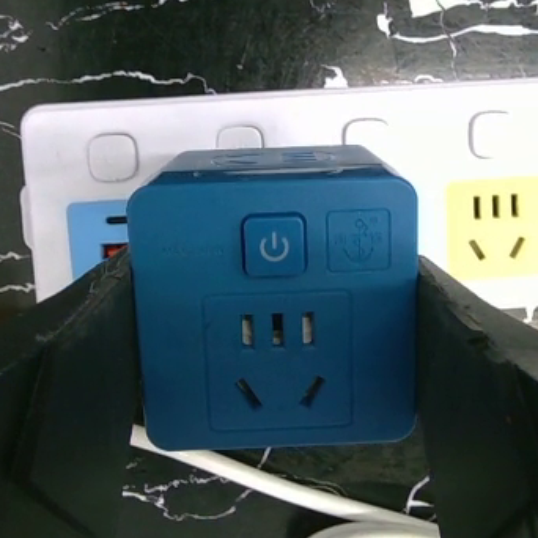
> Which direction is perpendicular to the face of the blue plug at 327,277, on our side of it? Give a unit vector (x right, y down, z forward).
x=0.00, y=0.26, z=-0.97
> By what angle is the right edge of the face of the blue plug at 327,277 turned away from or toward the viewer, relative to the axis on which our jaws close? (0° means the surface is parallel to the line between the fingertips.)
away by 2°
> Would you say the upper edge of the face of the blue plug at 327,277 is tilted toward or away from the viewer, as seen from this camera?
toward
